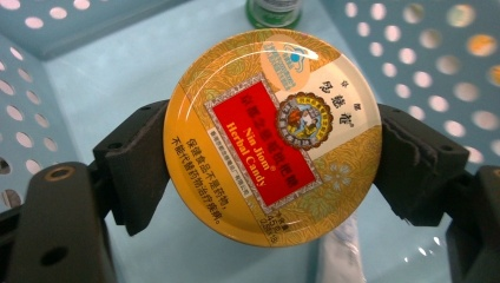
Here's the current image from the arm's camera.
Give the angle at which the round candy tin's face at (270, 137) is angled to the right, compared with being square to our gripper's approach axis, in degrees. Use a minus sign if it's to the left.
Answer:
0
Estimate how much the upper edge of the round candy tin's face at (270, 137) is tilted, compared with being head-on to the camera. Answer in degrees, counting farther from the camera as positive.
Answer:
0
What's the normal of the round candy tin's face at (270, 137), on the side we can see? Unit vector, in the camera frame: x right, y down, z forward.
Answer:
(-0.01, 0.01, -1.00)
